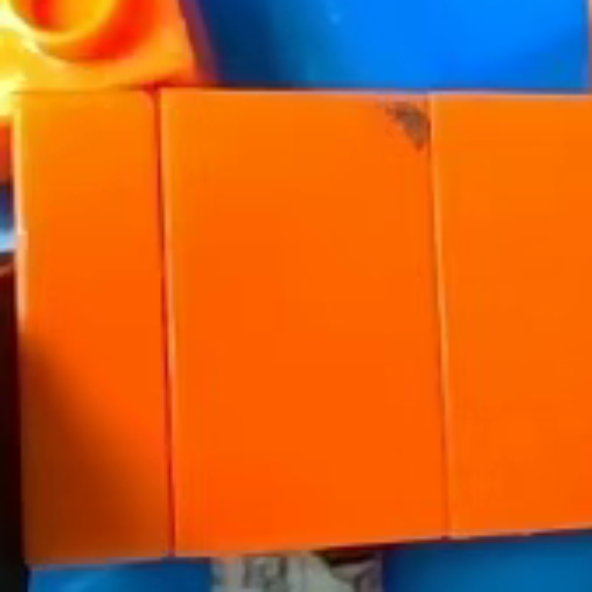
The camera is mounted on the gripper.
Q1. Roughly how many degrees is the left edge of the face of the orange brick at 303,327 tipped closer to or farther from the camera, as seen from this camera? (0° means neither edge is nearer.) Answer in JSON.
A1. {"direction": "closer", "degrees": 5}

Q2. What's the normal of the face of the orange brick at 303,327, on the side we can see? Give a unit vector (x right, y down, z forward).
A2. (0.09, -0.01, -1.00)

